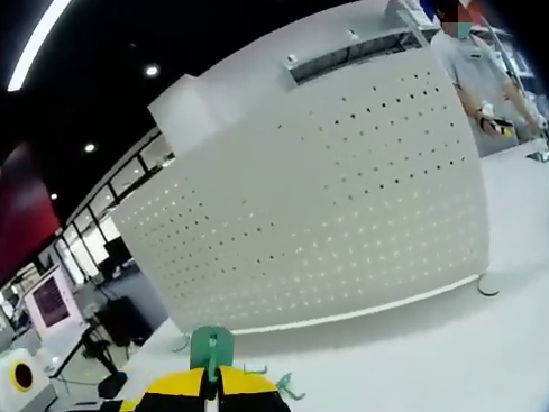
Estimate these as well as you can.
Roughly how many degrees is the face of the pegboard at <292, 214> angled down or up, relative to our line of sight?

down by 17 deg

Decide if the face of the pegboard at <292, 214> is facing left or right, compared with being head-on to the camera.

left

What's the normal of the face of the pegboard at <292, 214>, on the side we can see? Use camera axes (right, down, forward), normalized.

x=-0.22, y=0.26, z=-0.94

